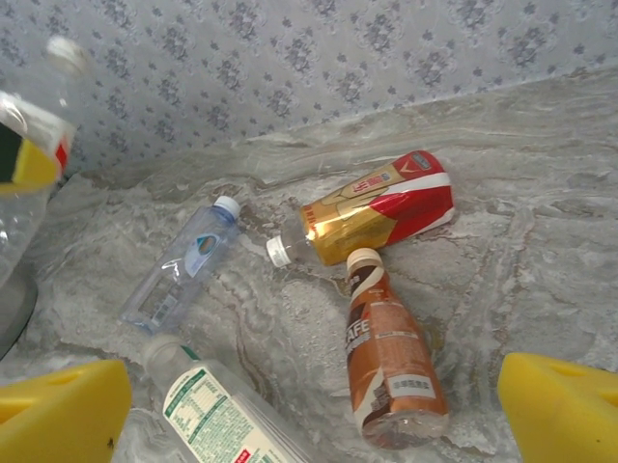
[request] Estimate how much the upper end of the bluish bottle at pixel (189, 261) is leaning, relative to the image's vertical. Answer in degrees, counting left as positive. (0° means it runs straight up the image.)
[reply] -35
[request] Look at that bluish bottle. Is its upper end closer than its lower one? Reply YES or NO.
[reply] NO
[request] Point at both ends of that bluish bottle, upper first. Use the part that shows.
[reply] (233, 199) and (141, 330)
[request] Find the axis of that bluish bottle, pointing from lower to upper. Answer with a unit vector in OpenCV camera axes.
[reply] [0.37, -0.74, 0.56]
